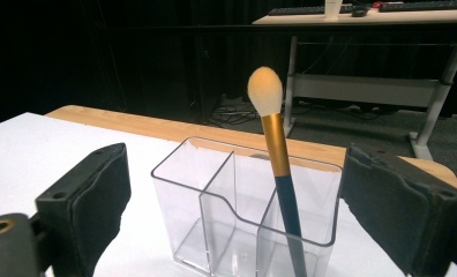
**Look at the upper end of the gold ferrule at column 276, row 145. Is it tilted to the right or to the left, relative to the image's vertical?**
Left.

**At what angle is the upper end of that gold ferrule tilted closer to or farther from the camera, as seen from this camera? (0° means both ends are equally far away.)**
Farther by 1°.

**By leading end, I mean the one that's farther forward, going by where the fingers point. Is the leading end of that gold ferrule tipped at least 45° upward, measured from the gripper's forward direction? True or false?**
True.

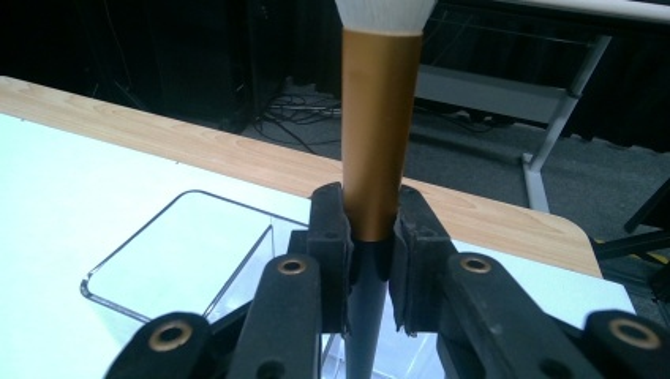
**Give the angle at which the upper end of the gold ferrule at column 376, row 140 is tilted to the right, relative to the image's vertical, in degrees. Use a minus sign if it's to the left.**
4

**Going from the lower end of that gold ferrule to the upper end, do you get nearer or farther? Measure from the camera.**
Nearer.

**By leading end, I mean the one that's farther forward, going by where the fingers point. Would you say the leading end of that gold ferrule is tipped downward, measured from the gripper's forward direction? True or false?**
True.

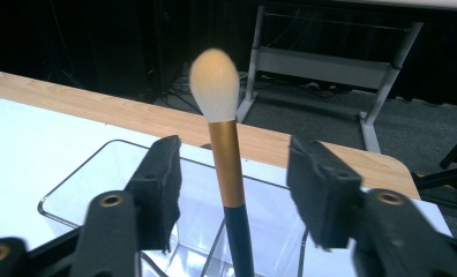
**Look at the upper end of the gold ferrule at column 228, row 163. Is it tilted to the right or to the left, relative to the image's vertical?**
Left.

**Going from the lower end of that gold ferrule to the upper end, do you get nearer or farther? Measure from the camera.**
Nearer.

